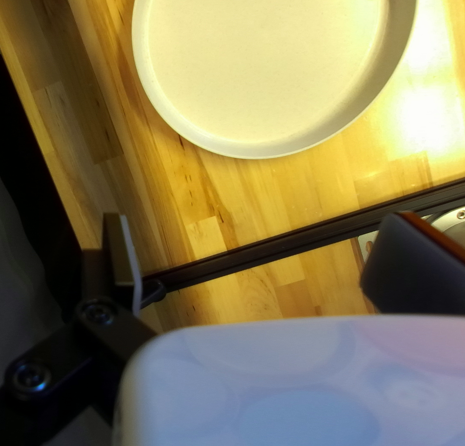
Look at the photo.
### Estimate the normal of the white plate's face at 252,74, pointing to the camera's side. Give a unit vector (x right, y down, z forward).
(0.20, 0.24, -0.95)

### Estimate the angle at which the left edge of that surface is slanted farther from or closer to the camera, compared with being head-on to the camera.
closer to the camera by 14 degrees

